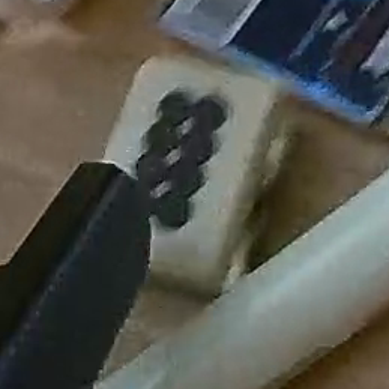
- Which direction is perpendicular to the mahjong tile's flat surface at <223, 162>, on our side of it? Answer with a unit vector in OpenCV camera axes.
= (-0.33, -0.40, -0.85)
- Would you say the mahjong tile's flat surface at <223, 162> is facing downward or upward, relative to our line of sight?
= Up
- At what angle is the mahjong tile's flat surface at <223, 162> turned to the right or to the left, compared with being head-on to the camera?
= Left by 20°
